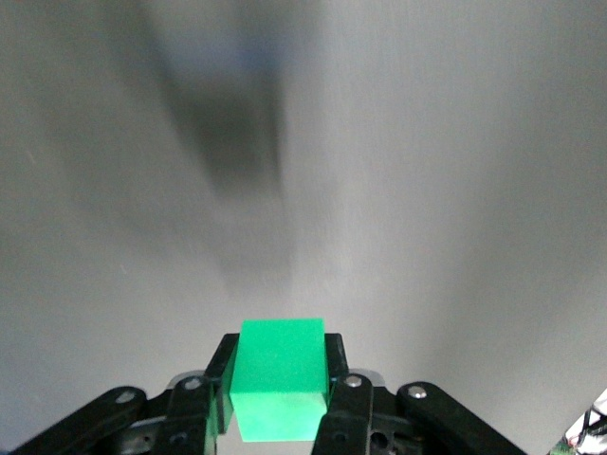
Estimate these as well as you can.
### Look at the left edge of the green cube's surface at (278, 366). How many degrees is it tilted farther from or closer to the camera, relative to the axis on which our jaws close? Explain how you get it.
Normal (right, down, forward): x=-0.02, y=-0.82, z=-0.58
Line between the fingertips: x=1.00, y=-0.02, z=-0.01
Result: 0 degrees

